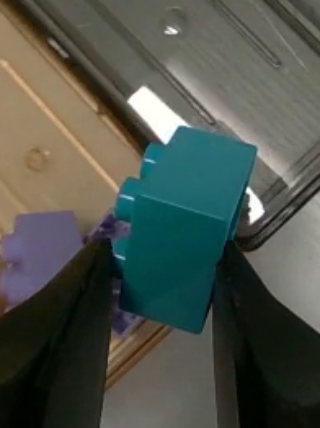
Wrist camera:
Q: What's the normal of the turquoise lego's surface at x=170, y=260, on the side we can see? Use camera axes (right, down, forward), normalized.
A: (-0.24, 0.56, -0.79)
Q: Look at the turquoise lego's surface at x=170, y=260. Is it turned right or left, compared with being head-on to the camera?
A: left
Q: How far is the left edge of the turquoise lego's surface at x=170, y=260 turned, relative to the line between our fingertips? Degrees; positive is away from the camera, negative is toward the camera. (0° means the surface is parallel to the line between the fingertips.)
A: 11
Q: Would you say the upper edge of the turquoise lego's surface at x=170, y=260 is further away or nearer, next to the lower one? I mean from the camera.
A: nearer
